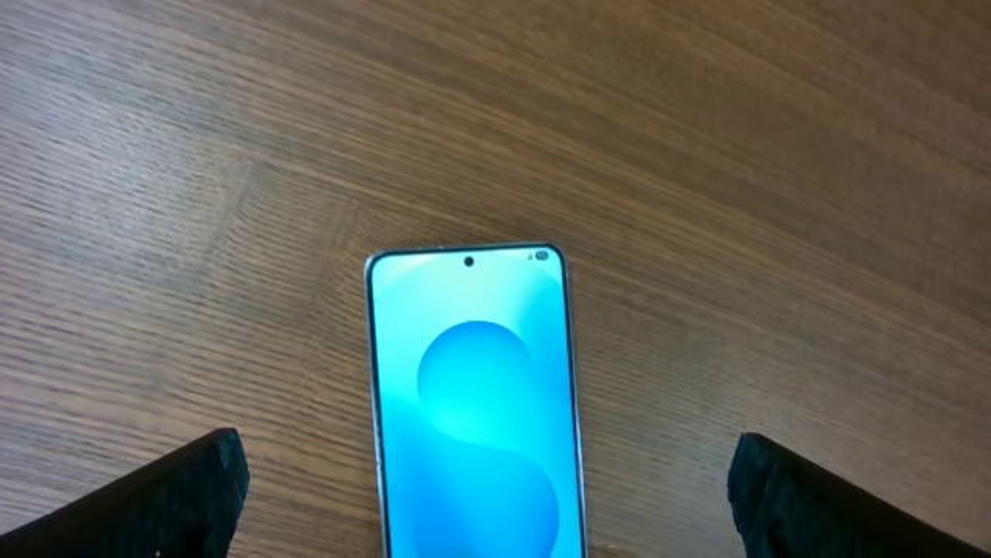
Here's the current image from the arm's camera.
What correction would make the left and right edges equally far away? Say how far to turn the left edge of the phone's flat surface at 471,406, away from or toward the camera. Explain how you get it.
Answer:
Normal (right, down, forward): (0.17, -0.04, -0.98)
Result: Turn it 8° away from the camera.
